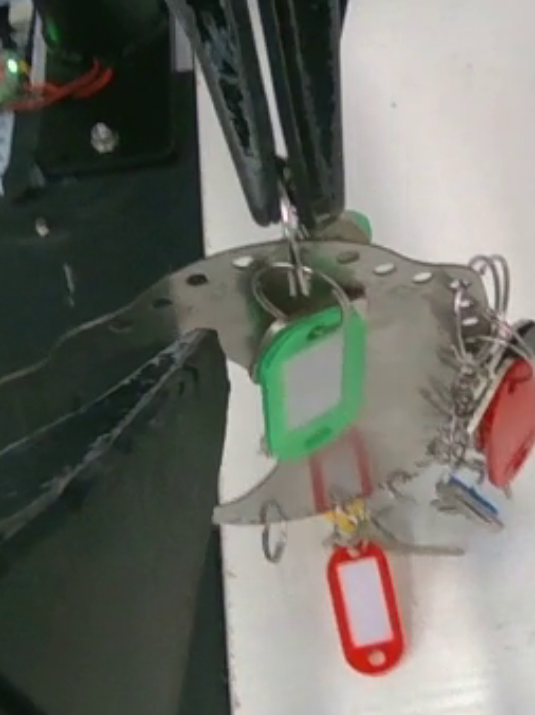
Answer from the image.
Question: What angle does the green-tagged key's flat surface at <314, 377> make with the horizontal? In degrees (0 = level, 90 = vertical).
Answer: 78 degrees

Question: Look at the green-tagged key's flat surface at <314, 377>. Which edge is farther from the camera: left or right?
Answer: the right edge

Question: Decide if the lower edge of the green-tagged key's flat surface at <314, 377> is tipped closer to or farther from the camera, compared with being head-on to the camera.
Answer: farther from the camera

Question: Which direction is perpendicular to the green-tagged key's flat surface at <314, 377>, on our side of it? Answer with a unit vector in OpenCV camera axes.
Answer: (0.33, 0.69, -0.65)

